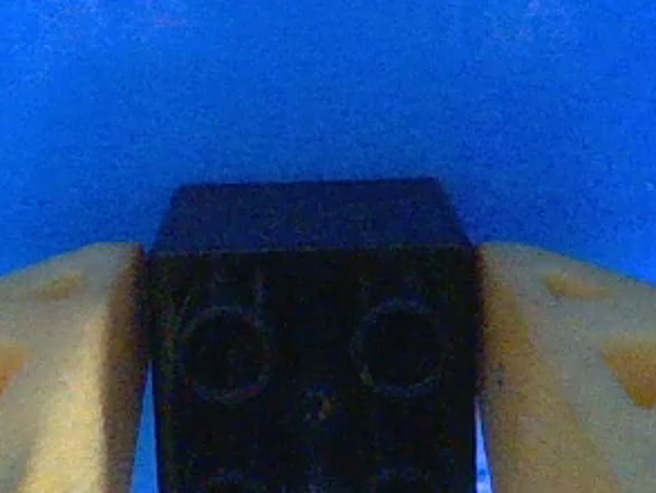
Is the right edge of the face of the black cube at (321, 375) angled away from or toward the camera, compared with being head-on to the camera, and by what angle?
away from the camera by 3°
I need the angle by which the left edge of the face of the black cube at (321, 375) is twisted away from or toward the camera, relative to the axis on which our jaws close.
toward the camera by 2°
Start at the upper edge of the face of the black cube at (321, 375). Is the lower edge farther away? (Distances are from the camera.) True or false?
true
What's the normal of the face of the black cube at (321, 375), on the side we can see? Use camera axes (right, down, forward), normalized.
[0.06, 0.24, -0.97]
